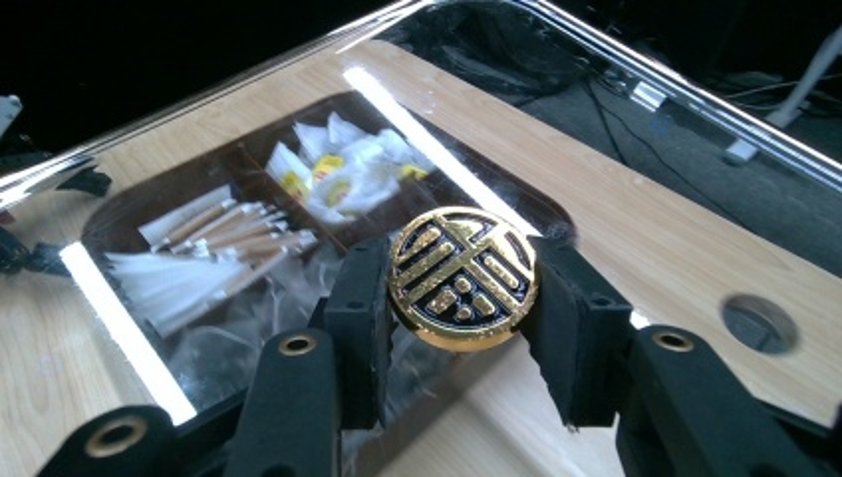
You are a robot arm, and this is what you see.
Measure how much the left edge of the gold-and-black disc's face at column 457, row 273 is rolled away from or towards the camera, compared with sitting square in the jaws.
4° away from the camera

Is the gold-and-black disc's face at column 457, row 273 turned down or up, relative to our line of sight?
Up

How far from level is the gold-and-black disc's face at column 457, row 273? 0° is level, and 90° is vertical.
10°

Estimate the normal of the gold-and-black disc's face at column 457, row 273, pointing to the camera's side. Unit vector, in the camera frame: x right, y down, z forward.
(-0.07, -0.51, -0.85)

